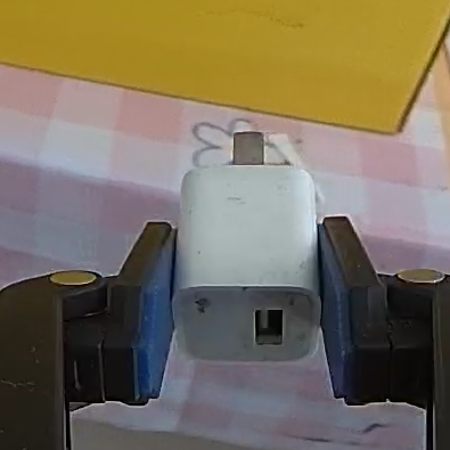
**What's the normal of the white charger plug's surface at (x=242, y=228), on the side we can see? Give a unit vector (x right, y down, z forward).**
(-0.06, -0.68, -0.73)

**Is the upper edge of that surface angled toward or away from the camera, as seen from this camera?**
away

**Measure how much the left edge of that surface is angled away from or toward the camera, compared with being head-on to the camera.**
4 deg away

